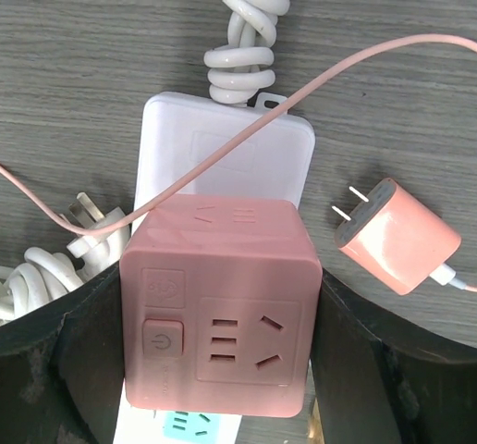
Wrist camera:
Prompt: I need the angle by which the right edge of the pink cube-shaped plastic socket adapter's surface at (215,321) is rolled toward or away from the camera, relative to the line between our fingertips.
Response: 0 degrees.

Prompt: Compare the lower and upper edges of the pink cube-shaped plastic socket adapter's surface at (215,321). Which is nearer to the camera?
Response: The upper edge.

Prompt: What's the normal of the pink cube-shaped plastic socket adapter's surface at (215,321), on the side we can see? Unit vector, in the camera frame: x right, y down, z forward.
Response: x=0.02, y=0.23, z=-0.97

